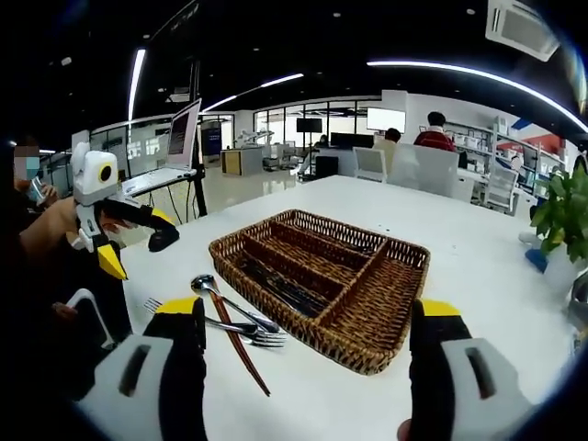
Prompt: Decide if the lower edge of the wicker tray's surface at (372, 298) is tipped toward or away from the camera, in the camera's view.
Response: toward

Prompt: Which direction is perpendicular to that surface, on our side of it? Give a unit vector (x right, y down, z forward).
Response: [-0.03, -0.90, -0.43]

